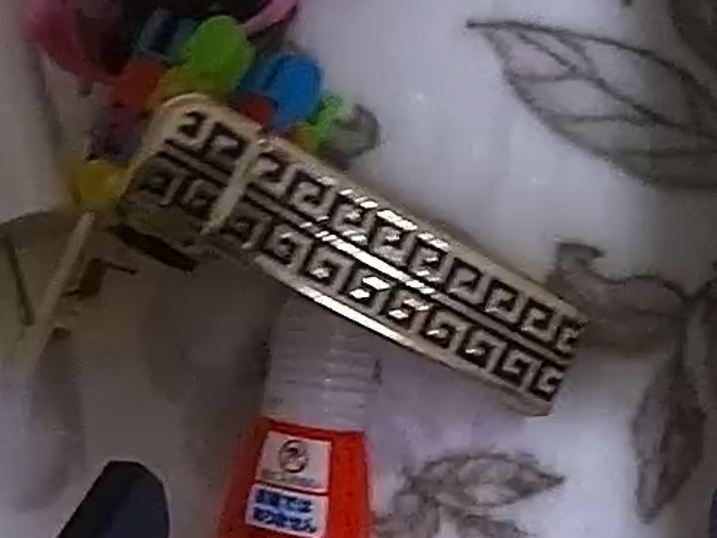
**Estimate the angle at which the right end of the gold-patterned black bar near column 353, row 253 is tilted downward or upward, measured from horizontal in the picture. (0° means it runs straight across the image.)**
down by 29 degrees

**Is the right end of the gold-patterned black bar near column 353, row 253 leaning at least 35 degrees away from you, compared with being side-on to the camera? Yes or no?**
no

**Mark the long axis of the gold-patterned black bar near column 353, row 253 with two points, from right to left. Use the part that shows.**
column 571, row 370 and column 137, row 134

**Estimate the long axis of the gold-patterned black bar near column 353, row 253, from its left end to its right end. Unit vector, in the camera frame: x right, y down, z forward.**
x=0.86, y=0.46, z=0.22

